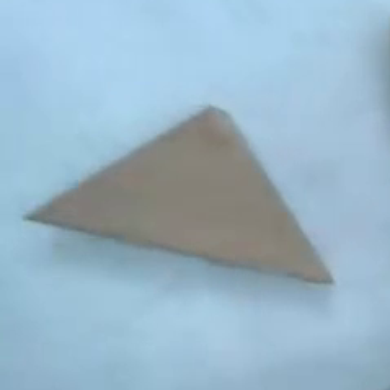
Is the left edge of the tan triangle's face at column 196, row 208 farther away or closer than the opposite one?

farther away

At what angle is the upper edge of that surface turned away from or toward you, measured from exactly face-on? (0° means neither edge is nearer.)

0 degrees

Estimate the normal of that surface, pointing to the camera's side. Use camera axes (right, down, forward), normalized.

(-0.34, -0.02, -0.94)

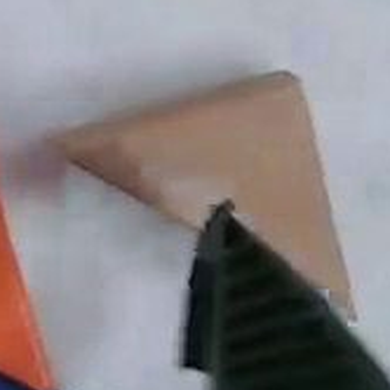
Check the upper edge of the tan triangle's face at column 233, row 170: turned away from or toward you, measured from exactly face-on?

toward

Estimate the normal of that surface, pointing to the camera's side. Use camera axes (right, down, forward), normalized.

(0.29, 0.28, -0.92)

